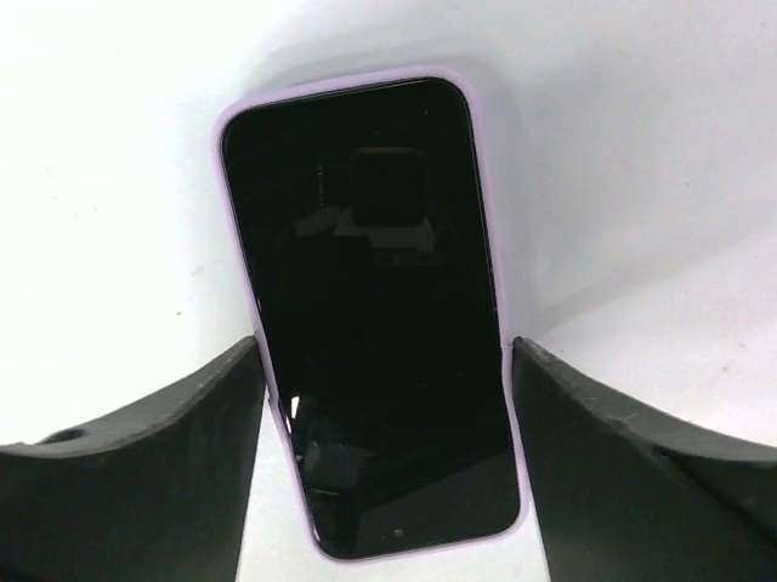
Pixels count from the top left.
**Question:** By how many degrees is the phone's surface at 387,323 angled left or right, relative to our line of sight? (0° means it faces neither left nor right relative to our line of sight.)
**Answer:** 1° left

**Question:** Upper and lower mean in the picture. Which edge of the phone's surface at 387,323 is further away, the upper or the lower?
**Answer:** The lower edge

